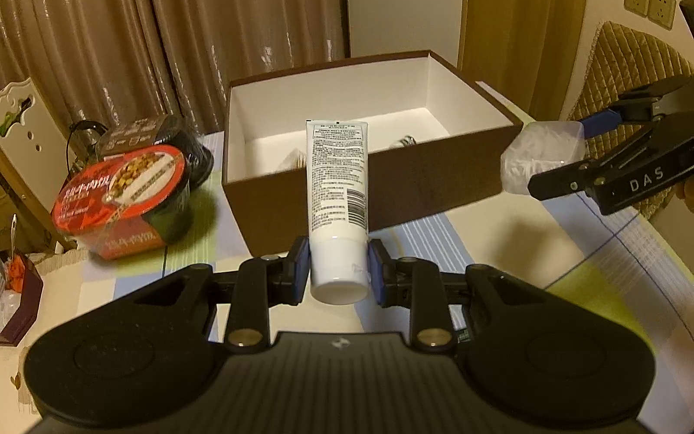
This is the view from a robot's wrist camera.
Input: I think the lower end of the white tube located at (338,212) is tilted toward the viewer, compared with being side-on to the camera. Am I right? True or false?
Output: True
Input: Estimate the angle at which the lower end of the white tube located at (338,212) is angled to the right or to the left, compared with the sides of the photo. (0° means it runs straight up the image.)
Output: Right by 2°
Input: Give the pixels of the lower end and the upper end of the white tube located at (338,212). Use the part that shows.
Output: (341,304) and (335,119)
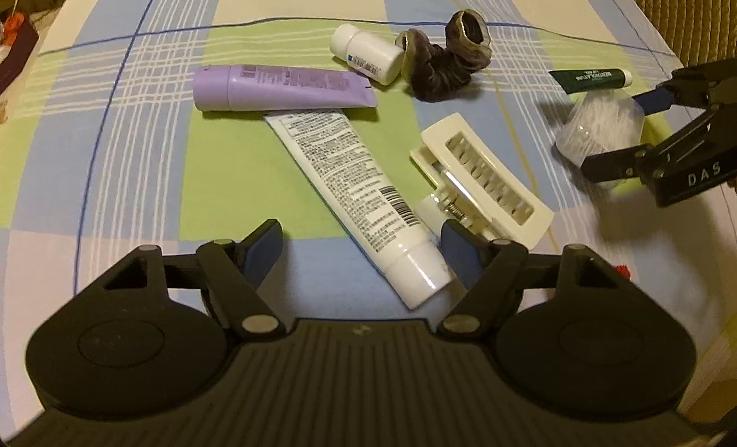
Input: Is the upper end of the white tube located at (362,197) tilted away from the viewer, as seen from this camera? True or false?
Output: True
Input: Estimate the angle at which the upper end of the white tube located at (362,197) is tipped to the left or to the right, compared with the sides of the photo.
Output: Left by 36°
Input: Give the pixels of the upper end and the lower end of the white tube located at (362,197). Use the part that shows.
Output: (292,98) and (434,294)
